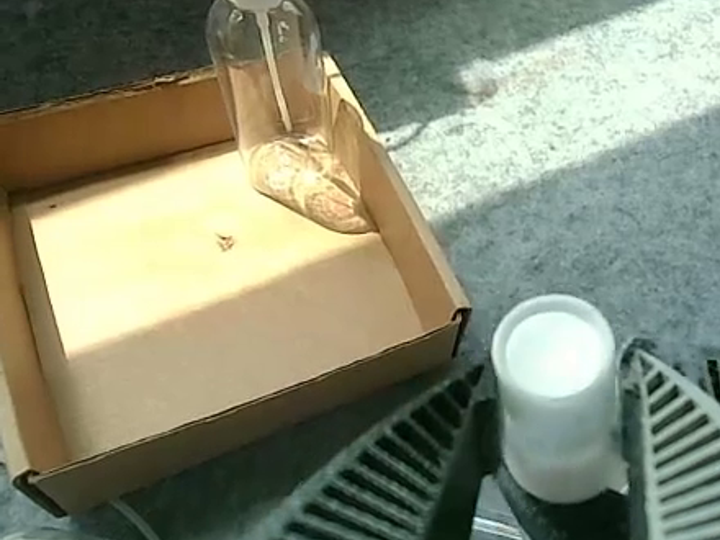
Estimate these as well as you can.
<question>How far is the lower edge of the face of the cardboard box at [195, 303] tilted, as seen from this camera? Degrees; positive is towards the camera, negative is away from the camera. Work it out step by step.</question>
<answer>Normal (right, down, forward): x=-0.02, y=-0.50, z=-0.87
Result: 28</answer>
